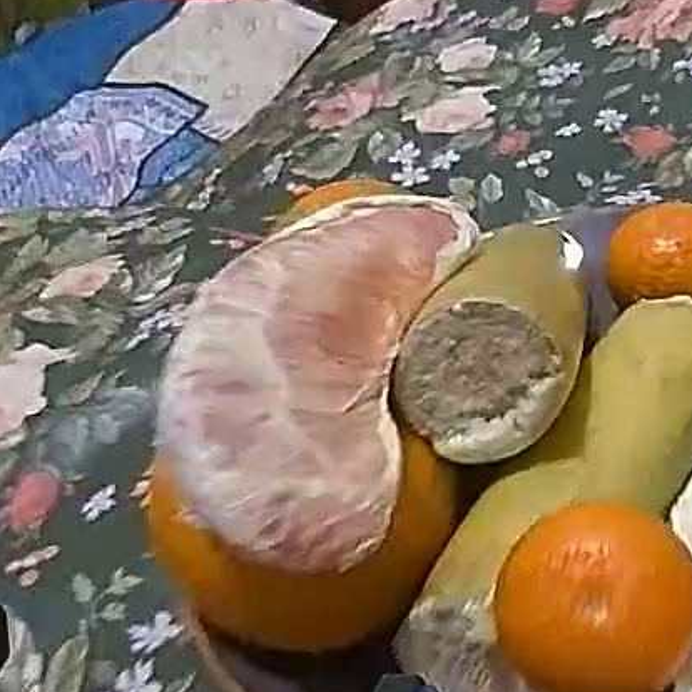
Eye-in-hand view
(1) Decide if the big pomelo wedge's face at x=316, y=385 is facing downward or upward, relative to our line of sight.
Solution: up
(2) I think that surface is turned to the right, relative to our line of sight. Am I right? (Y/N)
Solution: Y
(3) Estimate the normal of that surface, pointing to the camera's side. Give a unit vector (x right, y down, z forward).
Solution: (0.35, -0.59, -0.73)
